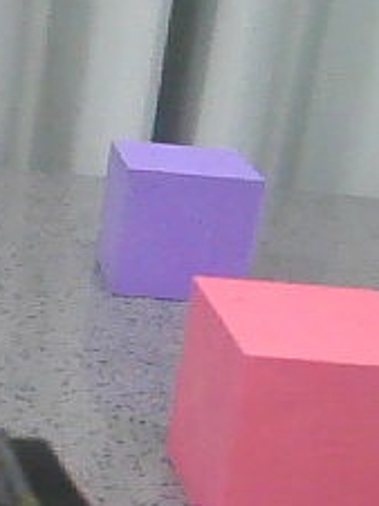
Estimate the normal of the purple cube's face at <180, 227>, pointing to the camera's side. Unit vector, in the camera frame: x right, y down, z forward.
x=0.20, y=0.32, z=-0.93
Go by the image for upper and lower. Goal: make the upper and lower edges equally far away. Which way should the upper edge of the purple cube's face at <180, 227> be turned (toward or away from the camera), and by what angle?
turn it 18° away from the camera
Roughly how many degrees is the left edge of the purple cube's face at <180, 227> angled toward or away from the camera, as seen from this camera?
12° toward the camera
